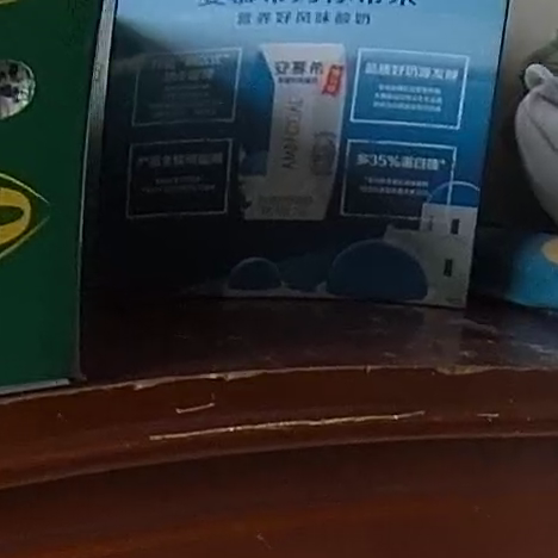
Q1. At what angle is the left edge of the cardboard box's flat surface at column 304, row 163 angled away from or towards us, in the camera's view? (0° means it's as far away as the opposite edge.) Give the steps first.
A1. Normal (right, down, forward): x=-0.13, y=0.08, z=-0.99
Result: 6 deg away

